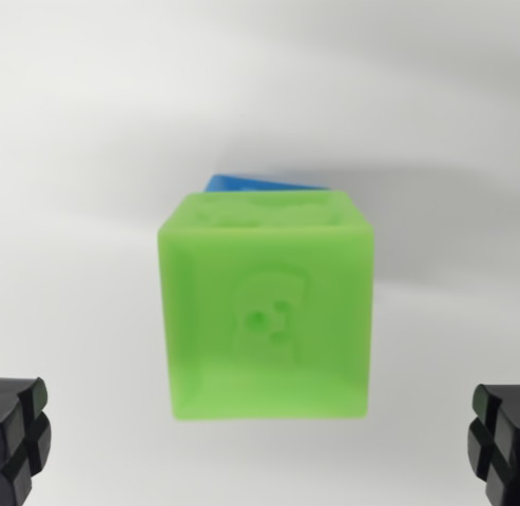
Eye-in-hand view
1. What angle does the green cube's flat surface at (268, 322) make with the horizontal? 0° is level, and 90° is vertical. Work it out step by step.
Normal (right, down, forward): [-0.01, 0.28, -0.96]
Up: [-0.04, 0.28, -0.96]
Result: 2 deg
